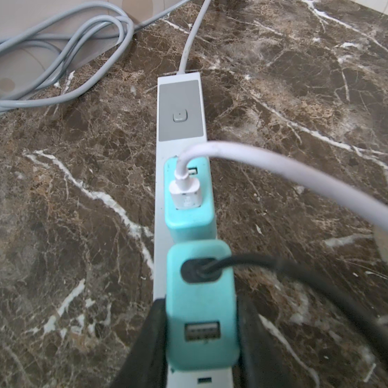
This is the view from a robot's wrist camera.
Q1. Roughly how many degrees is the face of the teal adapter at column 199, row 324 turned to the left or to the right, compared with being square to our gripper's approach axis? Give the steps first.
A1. Normal (right, down, forward): [-0.05, -0.22, -0.97]
Fingers: [0.04, -0.50, 0.86]
Result: To the left by 1°

